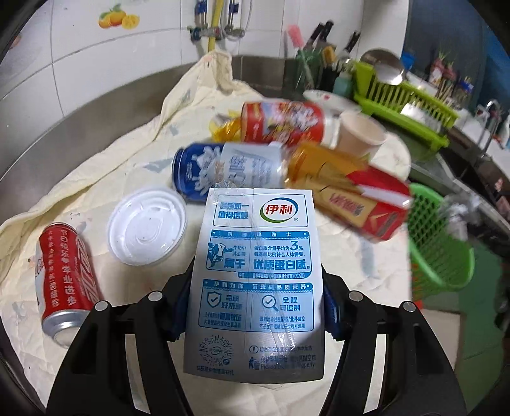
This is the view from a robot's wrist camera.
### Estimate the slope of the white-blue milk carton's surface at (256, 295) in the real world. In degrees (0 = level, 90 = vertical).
9°.

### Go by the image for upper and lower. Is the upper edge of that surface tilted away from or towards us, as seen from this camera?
Away from us.

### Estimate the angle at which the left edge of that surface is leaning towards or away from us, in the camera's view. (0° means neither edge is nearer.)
Away from us by 2°.

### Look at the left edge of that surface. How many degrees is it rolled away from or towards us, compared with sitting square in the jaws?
Away from us by 3°.

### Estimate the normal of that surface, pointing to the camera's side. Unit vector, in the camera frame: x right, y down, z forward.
x=-0.04, y=-0.58, z=-0.82

